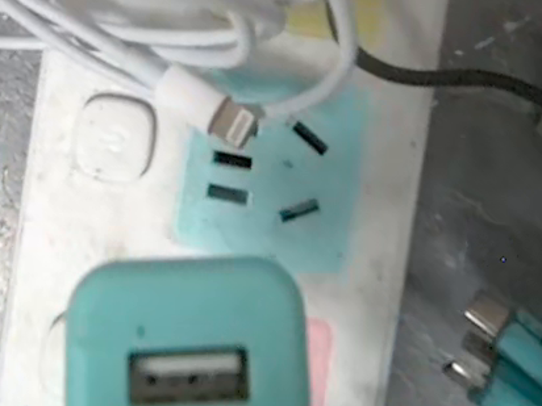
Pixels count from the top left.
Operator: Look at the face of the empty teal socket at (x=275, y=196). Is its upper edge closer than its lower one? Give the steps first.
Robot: Normal (right, down, forward): x=-0.06, y=0.22, z=-0.97
Result: yes
